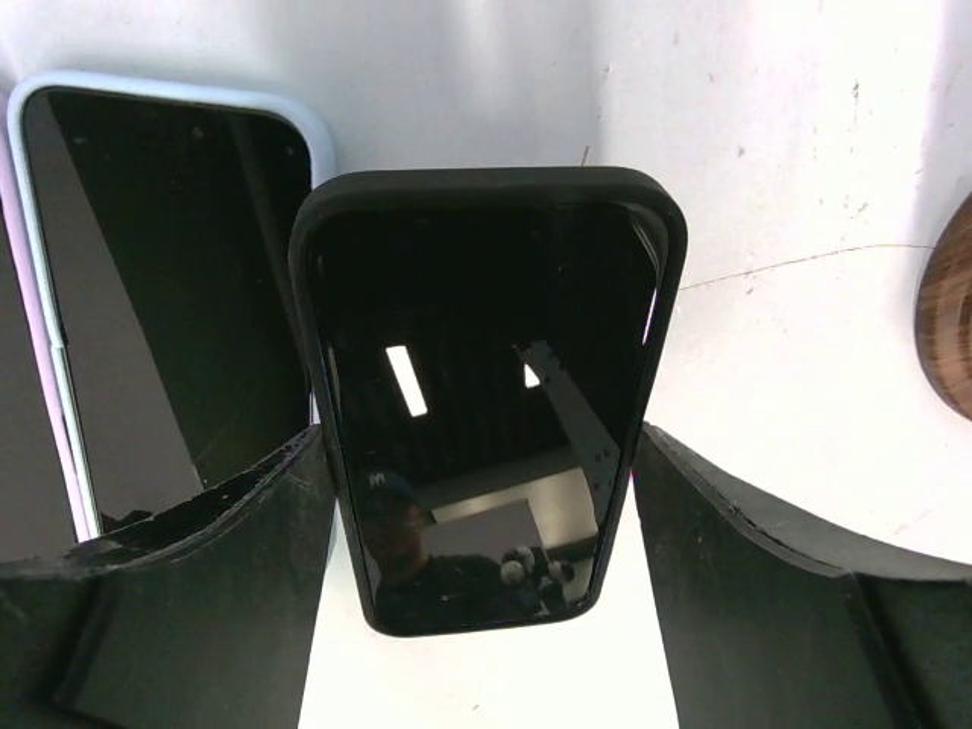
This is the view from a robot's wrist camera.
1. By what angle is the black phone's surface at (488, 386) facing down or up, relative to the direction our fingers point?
15 degrees up
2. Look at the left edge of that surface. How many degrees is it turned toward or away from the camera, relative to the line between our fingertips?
6 degrees toward the camera
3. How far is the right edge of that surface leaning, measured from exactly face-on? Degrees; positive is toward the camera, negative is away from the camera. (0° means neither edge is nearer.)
-6
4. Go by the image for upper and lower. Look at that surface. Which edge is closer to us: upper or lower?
the upper edge
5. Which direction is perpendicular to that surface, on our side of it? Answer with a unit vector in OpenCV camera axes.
(0.09, 0.57, -0.82)
